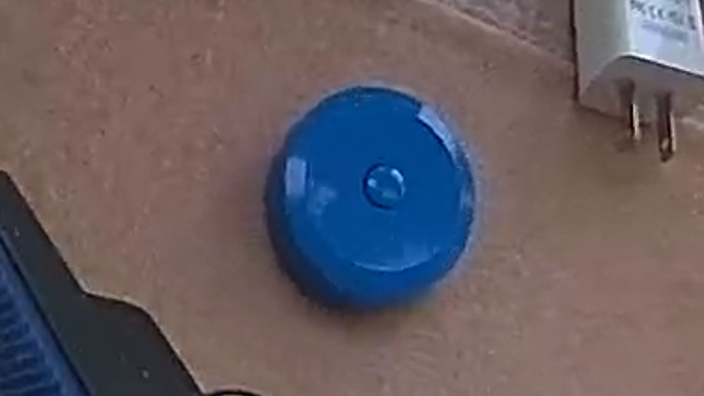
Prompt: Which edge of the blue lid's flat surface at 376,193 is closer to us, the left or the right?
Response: left

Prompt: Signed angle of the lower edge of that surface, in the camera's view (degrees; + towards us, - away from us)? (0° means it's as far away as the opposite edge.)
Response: 22

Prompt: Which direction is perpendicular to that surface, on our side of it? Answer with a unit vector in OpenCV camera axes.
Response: (0.36, -0.34, -0.87)

